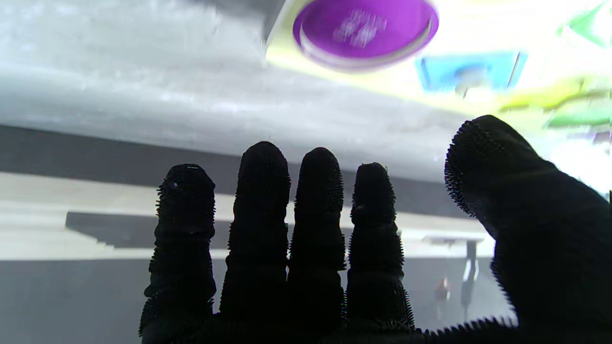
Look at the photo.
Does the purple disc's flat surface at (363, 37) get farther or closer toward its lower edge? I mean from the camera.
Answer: Farther
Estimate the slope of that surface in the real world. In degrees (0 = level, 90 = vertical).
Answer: 1 degree
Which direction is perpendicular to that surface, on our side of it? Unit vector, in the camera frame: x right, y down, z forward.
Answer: (-0.06, 0.99, -0.12)
